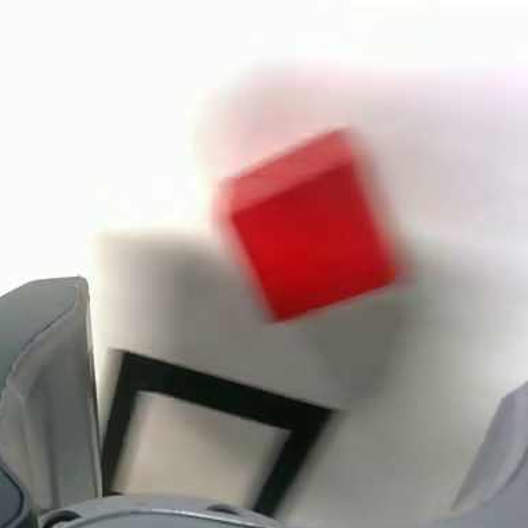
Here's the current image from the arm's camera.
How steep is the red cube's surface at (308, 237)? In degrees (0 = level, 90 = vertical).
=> 1 deg
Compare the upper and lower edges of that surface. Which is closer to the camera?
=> the upper edge
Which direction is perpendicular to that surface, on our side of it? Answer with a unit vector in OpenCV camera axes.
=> (0.02, 0.38, -0.93)
